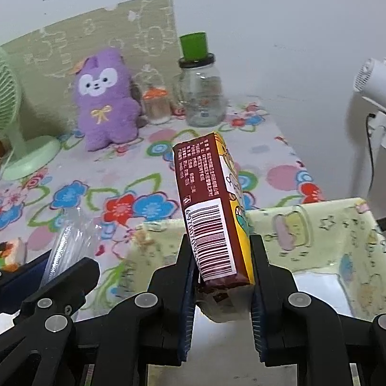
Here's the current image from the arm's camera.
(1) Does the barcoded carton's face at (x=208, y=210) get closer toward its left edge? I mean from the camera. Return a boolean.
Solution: false
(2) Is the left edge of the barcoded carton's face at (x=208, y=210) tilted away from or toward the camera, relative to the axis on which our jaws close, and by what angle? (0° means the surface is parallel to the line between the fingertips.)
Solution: away from the camera by 13 degrees
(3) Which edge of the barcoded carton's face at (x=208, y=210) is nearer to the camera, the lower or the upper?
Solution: the lower edge
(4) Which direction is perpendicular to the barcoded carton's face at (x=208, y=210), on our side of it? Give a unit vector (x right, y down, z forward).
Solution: (-0.29, -0.58, -0.76)
